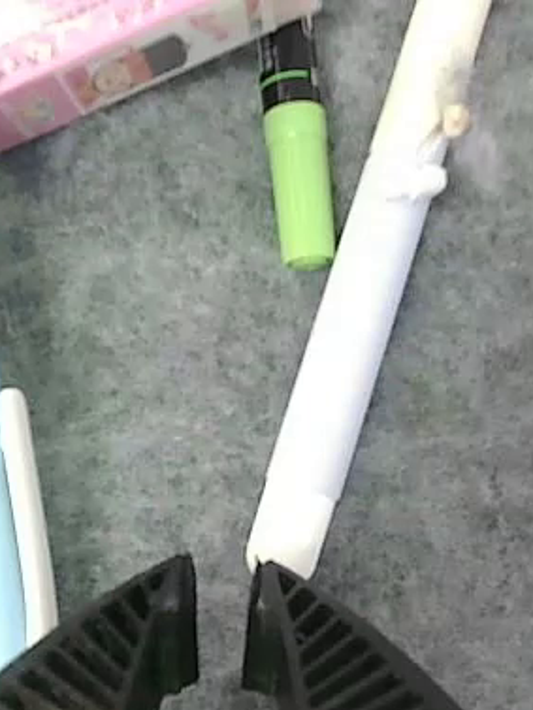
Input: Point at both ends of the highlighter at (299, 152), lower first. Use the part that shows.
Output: (313, 270) and (283, 22)
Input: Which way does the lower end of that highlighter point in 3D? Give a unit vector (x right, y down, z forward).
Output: [0.12, 0.99, -0.11]
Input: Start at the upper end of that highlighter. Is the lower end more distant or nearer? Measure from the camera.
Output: Nearer
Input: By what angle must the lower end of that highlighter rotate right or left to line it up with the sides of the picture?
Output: Turn it 7° left
